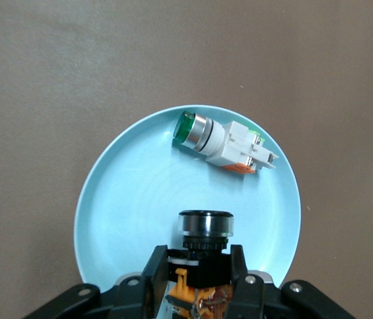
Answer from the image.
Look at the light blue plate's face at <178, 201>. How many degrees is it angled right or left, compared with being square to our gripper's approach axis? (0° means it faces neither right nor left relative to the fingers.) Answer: 23 degrees right
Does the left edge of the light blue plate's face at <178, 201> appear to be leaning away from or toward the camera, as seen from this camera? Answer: toward the camera
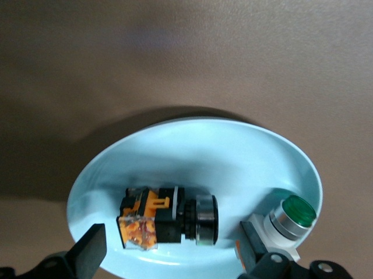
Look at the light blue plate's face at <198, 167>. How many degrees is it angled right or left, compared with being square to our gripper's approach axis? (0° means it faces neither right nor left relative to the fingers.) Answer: 4 degrees right
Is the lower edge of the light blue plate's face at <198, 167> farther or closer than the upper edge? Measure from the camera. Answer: farther
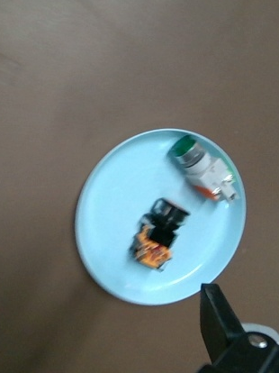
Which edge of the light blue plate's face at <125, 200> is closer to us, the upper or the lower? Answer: the upper edge
